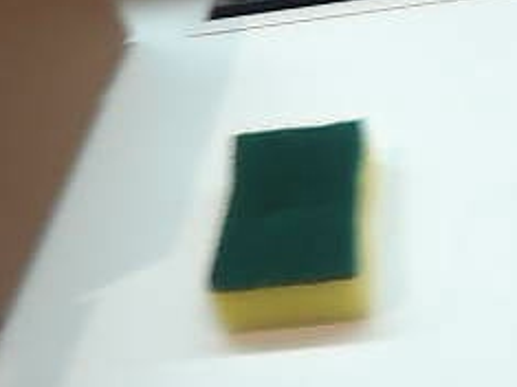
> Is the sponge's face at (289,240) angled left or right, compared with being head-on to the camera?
left
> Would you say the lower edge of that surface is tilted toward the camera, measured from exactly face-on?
yep
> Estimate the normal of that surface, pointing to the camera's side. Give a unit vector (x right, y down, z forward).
x=-0.27, y=-0.70, z=-0.66
